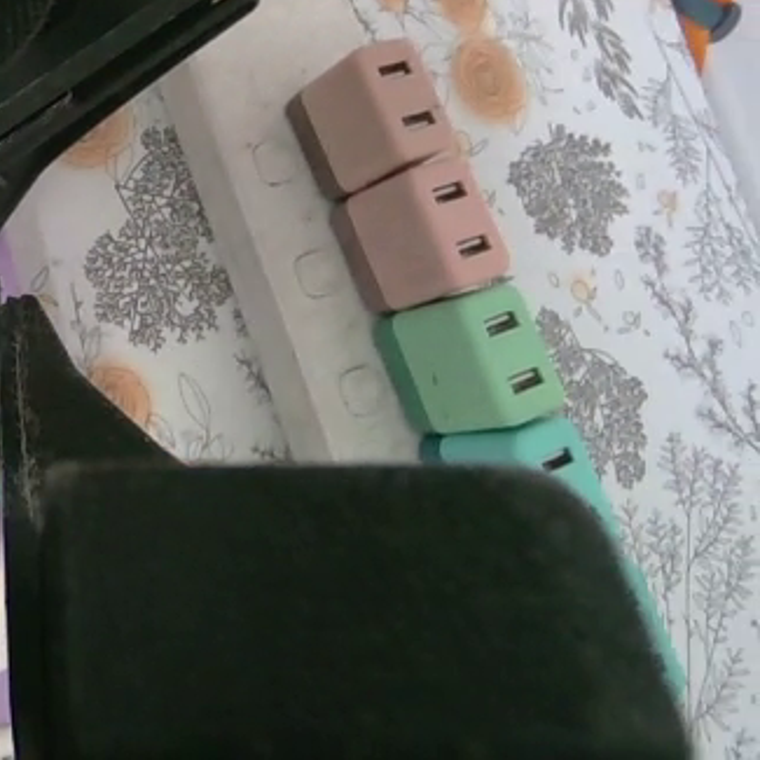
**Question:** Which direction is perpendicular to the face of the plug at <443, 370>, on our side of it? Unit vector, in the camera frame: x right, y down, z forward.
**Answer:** (-0.70, 0.29, -0.65)

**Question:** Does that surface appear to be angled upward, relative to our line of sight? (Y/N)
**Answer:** N

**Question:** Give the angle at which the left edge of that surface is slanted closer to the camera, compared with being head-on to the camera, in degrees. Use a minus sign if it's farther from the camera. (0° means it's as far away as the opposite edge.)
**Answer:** -44

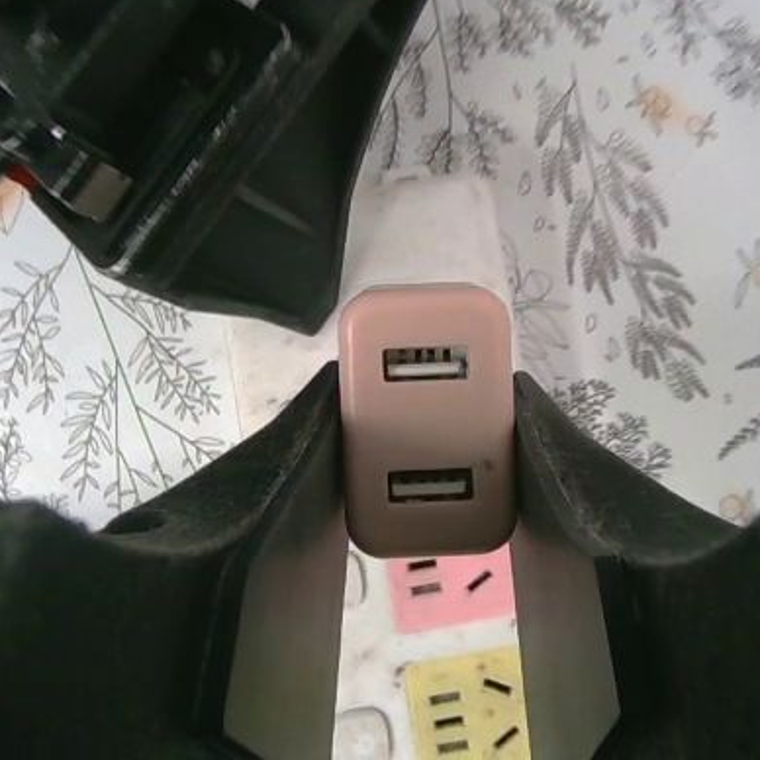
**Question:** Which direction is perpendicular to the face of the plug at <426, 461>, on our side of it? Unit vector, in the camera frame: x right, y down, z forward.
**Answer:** (-0.08, 0.18, -0.98)

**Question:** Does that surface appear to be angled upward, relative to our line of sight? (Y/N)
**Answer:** N

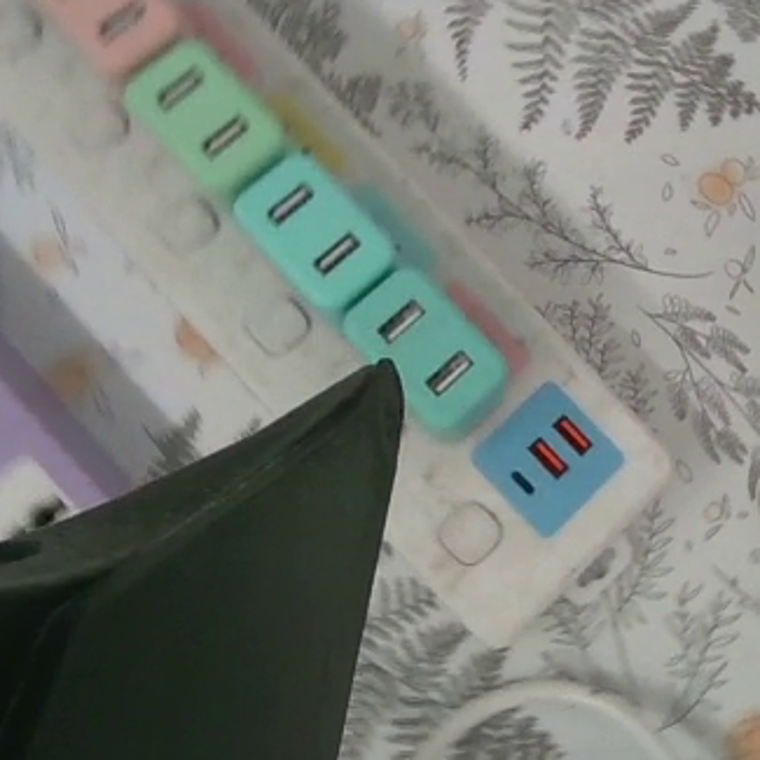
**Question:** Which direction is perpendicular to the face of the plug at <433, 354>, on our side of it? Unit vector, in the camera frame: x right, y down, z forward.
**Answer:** (-0.11, -0.12, -0.99)

